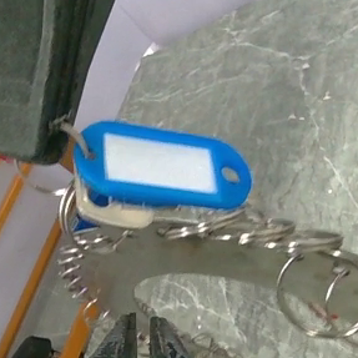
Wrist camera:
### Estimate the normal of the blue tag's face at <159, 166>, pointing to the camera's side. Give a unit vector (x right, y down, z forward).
[0.31, -0.52, -0.80]

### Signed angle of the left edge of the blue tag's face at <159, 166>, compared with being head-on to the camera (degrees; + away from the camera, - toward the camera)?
-19

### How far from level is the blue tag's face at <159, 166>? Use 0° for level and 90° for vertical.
58 deg

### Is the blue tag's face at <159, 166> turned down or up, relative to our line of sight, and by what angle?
34 deg up

